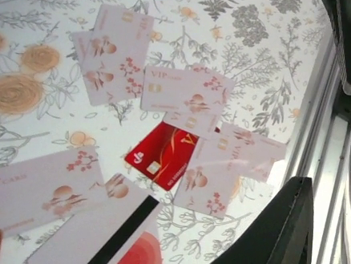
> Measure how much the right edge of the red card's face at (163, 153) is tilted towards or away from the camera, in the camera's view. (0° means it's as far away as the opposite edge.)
10° away from the camera
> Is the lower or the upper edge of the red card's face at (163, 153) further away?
the upper edge
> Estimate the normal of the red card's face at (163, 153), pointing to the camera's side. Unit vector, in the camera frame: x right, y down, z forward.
x=0.19, y=-0.33, z=-0.93
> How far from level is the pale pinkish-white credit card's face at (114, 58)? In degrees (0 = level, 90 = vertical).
0°
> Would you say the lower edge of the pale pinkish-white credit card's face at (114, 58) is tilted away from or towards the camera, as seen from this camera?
towards the camera
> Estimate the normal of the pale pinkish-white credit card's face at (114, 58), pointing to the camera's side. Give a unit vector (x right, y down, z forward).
x=0.19, y=-0.31, z=-0.93
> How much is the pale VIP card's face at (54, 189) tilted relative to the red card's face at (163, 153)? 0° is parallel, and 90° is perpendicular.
1°
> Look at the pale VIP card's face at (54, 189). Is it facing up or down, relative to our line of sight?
up
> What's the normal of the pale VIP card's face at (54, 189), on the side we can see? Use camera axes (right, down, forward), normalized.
x=0.20, y=-0.32, z=-0.93
